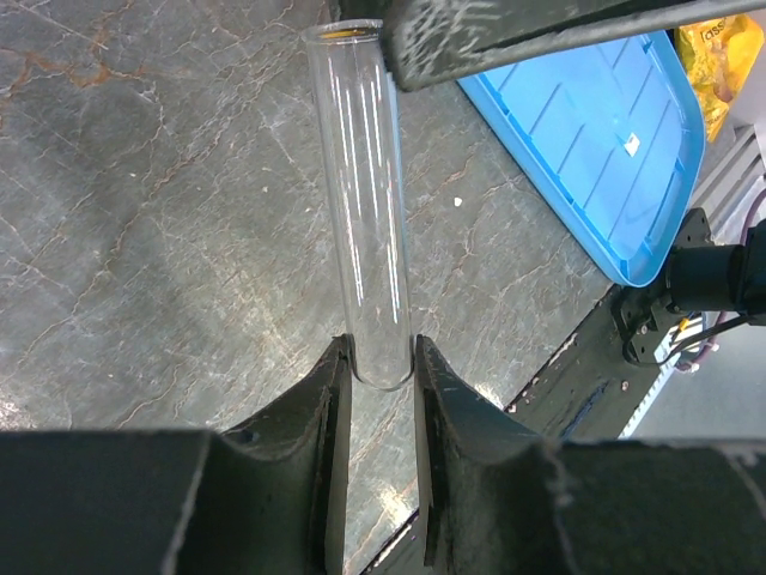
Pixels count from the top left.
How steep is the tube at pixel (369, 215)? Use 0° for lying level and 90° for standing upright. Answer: 18°
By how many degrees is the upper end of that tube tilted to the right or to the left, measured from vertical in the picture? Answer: 6° left
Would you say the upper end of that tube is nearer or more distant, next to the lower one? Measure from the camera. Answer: nearer
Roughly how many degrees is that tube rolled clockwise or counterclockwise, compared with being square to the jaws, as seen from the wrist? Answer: 5° CCW
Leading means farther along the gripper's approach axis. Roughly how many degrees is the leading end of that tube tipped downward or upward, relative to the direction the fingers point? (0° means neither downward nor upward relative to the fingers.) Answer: 65° up
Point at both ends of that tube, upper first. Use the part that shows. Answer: (350, 20) and (386, 391)
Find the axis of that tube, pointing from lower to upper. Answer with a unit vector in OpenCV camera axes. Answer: x=-0.08, y=-0.91, z=-0.42
